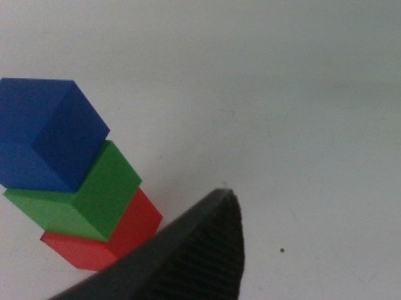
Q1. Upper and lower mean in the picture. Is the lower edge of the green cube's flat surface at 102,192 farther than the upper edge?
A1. yes

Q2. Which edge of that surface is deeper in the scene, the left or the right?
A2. the right edge

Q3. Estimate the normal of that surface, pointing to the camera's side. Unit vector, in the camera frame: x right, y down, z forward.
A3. x=0.85, y=0.16, z=-0.50

